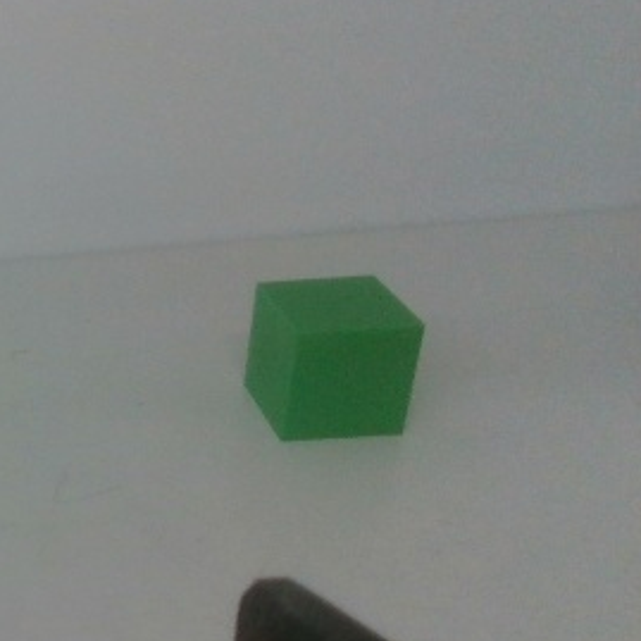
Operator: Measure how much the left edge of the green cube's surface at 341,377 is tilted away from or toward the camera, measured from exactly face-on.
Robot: 23 degrees toward the camera
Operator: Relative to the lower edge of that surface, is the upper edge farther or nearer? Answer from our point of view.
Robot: Nearer
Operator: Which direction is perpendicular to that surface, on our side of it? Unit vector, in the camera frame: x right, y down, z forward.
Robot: x=0.32, y=0.47, z=-0.82
